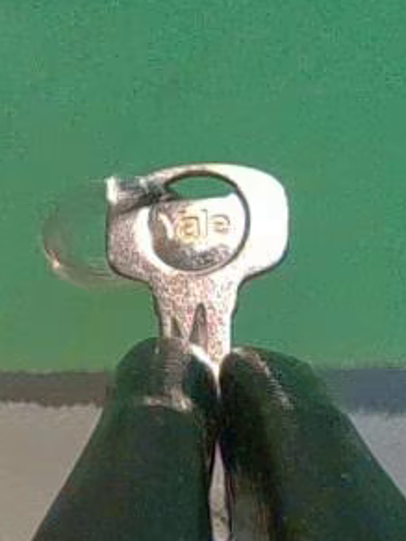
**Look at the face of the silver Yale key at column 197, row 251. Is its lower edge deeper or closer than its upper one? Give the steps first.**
Normal (right, down, forward): x=0.01, y=-0.55, z=-0.84
Result: Closer

